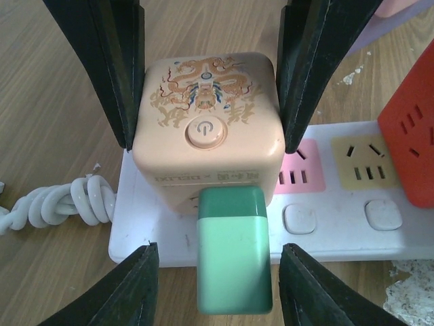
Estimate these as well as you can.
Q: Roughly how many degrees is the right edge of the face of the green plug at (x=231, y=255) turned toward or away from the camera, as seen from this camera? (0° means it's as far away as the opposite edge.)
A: 3 degrees toward.
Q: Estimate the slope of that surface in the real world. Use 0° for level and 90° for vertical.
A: 2 degrees.
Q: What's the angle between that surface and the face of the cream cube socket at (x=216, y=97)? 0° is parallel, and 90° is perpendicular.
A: 2 degrees.
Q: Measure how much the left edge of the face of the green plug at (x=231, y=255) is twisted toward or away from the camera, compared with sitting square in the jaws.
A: 5 degrees away.
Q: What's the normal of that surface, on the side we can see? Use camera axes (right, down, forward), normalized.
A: x=-0.10, y=-0.43, z=-0.90
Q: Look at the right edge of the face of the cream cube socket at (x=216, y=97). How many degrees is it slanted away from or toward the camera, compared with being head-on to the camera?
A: 7 degrees toward.
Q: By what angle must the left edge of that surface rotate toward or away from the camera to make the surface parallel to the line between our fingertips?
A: Turn it 4 degrees toward the camera.
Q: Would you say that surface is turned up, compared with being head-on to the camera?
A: Yes.
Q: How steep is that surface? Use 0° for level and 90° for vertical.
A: 1 degree.
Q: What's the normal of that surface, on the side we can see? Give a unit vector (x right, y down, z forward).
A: x=-0.09, y=-0.46, z=-0.88
